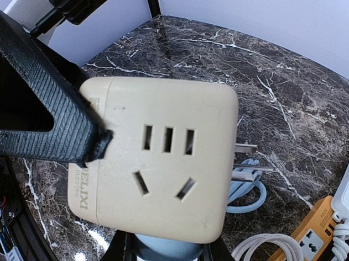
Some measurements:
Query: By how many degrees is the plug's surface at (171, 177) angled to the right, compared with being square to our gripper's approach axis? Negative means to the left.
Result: -11
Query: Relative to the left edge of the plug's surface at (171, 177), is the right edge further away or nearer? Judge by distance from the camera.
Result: nearer
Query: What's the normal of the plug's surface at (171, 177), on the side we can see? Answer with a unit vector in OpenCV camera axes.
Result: x=-0.16, y=-0.03, z=-0.99
